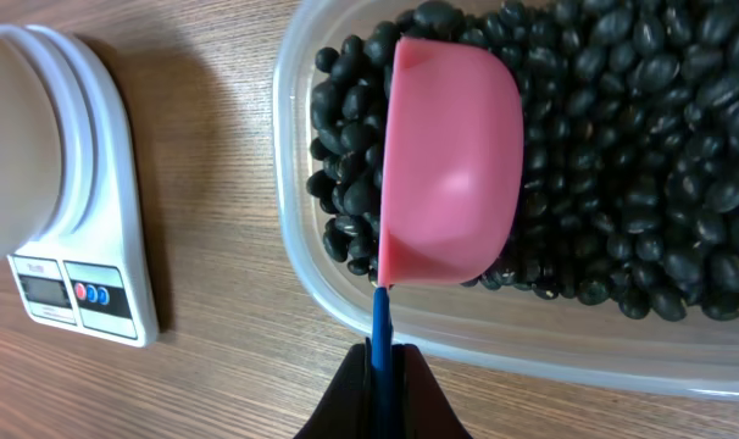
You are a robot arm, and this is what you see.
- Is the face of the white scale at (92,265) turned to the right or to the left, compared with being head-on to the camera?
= Left.
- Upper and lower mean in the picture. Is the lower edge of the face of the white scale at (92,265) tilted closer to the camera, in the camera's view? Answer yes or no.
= No.
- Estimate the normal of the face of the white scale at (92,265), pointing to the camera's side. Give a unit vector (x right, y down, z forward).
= (-0.43, 0.25, -0.87)
